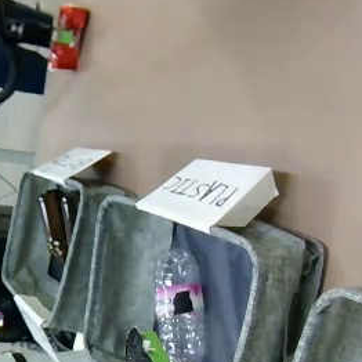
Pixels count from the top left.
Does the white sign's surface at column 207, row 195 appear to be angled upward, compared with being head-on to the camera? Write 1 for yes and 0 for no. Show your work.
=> Normal (right, down, forward): [-0.38, -0.83, -0.42]
Result: 1
